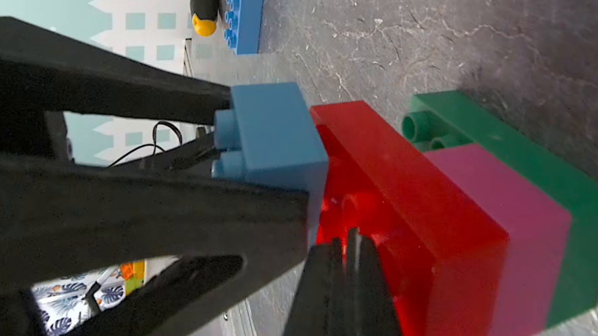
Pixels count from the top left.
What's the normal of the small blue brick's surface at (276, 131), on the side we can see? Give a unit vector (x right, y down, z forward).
x=0.07, y=-0.71, z=-0.70
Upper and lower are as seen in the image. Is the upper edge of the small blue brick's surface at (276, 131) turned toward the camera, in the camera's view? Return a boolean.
false
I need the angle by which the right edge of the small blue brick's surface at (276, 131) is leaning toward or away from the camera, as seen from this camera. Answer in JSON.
{"direction": "away", "degrees": 4}
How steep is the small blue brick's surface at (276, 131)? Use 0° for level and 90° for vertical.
85°
